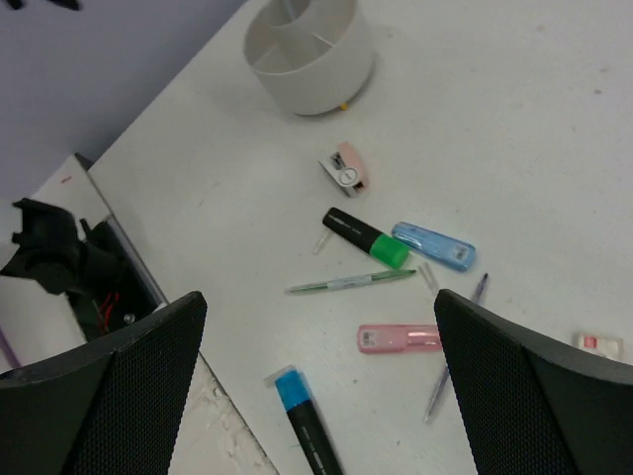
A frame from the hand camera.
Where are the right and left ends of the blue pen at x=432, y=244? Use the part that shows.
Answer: x=473, y=262 and x=393, y=227
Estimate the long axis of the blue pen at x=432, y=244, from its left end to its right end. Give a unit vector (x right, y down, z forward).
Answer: x=0.72, y=0.38, z=-0.58
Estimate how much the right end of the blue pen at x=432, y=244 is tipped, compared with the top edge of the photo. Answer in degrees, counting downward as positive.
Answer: 24
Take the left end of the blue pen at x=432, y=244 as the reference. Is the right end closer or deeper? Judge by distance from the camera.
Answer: closer
